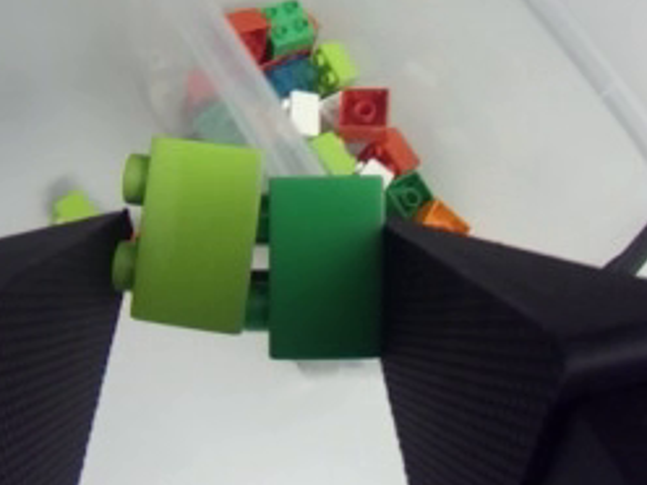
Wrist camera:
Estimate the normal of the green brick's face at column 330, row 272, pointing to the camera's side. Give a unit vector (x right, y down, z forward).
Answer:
x=0.07, y=0.06, z=-1.00
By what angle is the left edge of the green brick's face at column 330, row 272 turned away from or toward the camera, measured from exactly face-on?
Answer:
5° toward the camera
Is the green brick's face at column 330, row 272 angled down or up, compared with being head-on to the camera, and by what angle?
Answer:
6° down
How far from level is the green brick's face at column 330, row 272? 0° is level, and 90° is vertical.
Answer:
28°
